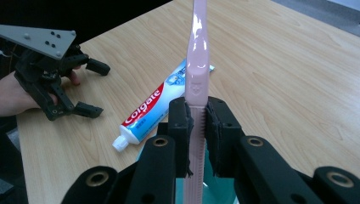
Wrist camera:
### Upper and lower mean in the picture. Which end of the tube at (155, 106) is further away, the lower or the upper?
the upper end

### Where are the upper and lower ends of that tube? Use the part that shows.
(191, 64) and (117, 150)

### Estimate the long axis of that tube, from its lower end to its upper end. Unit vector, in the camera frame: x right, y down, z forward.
x=0.54, y=-0.69, z=0.48

